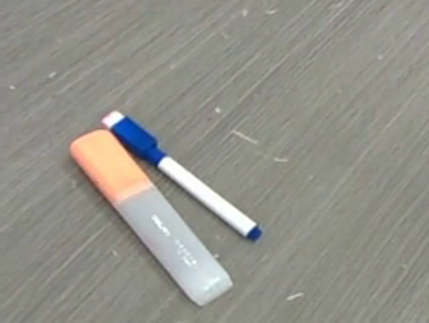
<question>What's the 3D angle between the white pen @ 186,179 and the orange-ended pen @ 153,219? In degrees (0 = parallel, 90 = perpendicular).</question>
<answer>12 degrees.</answer>
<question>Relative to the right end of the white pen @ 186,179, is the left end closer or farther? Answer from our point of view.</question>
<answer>Farther.</answer>
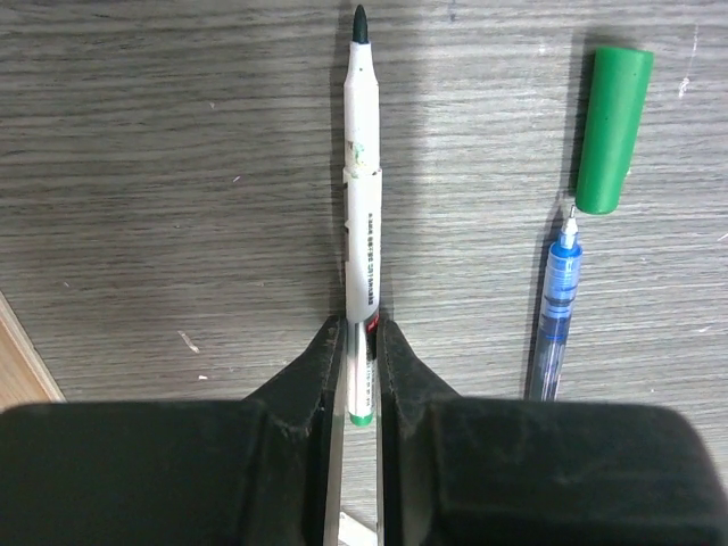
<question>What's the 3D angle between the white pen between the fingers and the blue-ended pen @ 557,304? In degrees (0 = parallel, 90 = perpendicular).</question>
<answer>7 degrees.</answer>
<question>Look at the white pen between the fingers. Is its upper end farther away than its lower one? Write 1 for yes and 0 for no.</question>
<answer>0</answer>
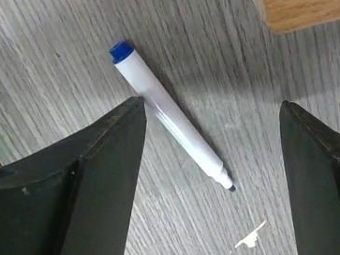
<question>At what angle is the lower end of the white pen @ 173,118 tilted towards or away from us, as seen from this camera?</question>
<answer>Away by 22 degrees.</answer>
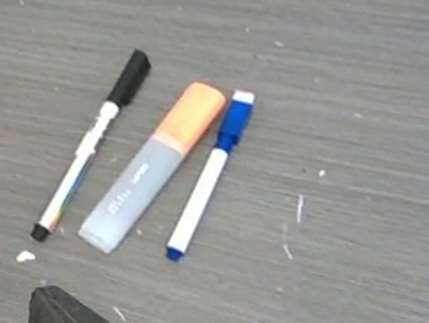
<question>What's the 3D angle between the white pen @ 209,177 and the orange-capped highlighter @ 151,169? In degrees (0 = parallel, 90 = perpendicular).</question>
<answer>10 degrees.</answer>
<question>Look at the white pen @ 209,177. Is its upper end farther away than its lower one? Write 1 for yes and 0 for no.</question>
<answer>1</answer>
